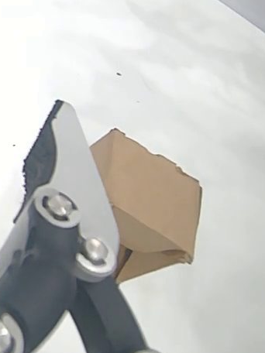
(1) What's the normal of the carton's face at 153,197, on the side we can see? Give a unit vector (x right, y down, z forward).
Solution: [0.62, -0.44, -0.65]
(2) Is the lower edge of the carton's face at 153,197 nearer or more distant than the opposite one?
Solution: nearer
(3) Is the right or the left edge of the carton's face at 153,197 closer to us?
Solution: left
